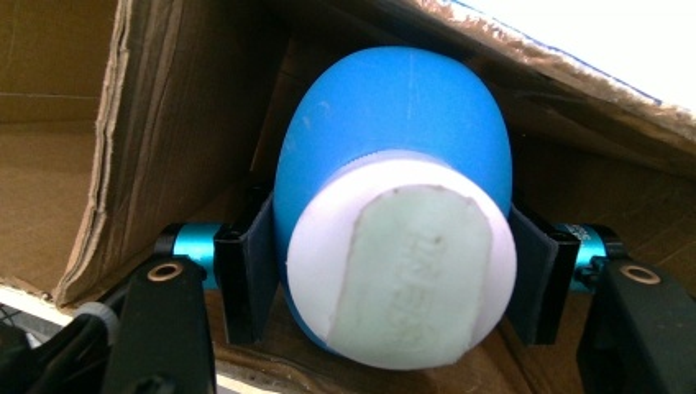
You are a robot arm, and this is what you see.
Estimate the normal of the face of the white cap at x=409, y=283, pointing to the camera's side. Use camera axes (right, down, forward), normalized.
[-0.04, 0.22, -0.98]
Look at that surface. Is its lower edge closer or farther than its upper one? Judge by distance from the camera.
Farther
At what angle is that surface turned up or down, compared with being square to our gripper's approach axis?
Up by 5 degrees
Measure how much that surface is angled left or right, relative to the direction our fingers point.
Left by 2 degrees
